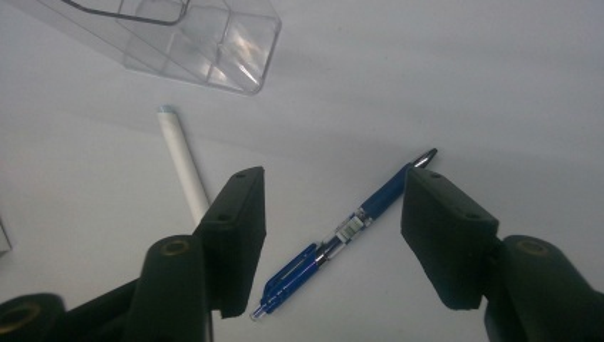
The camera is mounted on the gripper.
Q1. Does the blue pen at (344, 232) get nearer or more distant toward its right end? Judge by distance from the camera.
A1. Nearer

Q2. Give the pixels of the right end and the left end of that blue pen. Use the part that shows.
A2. (436, 149) and (250, 315)

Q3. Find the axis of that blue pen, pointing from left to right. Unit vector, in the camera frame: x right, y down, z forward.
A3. [0.72, -0.68, -0.12]

